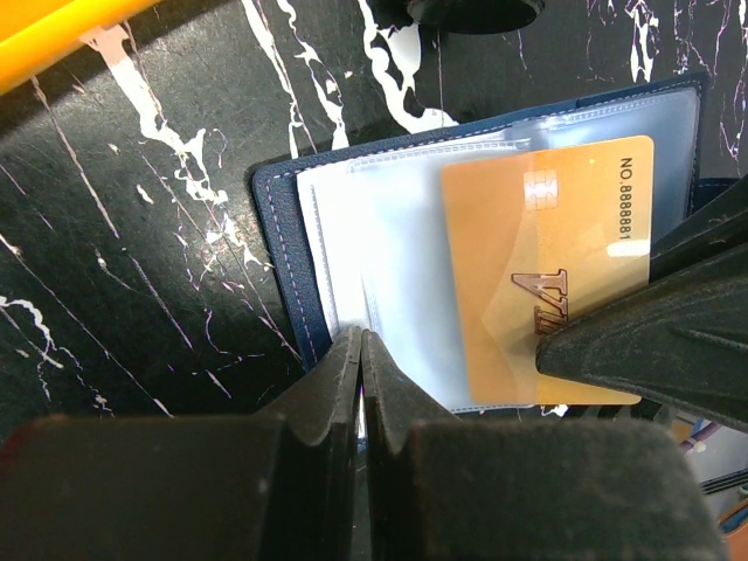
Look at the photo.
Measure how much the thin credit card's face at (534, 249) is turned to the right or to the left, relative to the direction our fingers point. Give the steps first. Normal (right, down, forward): [-0.25, 0.37, -0.90]
Fingers: [-0.01, -0.76, 0.65]
Result: to the left by 17 degrees
